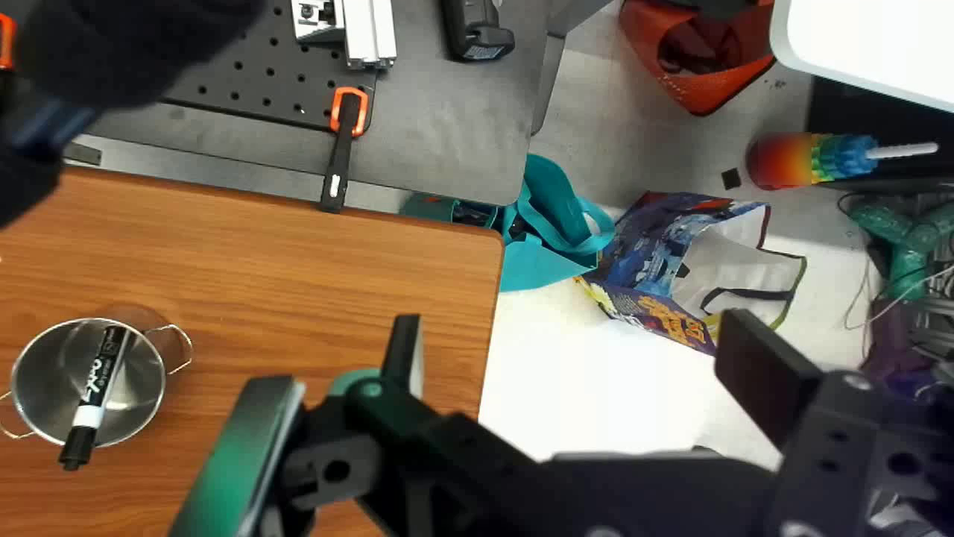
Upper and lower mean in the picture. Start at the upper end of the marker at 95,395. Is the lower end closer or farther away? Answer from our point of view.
Closer.
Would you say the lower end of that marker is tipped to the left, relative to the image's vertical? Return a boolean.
True
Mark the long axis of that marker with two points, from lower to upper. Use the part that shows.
70,470 and 118,326
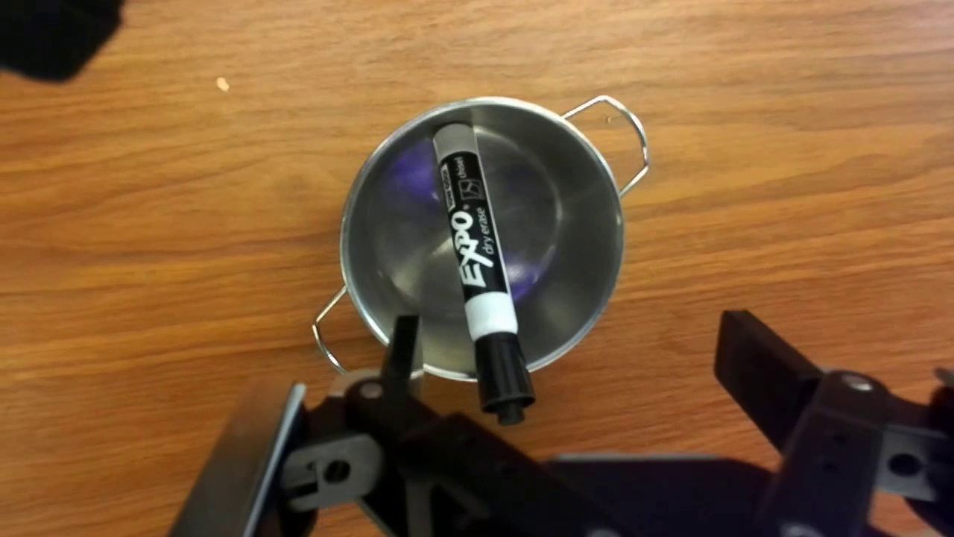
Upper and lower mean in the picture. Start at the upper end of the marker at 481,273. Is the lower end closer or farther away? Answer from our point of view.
Closer.
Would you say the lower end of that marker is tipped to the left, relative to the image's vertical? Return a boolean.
False
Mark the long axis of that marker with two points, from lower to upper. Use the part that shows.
511,424 and 451,123
